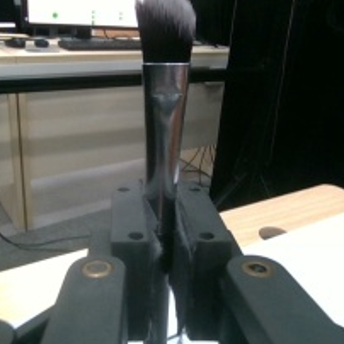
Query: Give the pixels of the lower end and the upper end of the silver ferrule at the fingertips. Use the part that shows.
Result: column 158, row 234 and column 168, row 63
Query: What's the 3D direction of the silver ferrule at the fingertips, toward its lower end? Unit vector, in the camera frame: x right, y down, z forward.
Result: x=-0.06, y=0.95, z=0.29
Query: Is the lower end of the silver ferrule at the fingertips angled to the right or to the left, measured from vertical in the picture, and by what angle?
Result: 3 deg left
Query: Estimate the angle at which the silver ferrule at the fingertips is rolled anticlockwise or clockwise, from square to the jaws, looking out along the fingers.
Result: 1 deg clockwise
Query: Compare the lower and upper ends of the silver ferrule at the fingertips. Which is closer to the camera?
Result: Upper
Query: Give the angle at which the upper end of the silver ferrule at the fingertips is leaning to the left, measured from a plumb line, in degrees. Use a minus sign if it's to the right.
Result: 0
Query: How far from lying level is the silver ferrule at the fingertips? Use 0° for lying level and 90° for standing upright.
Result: 85 deg
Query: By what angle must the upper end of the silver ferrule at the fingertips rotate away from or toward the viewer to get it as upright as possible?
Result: Turn it 5 deg toward the viewer
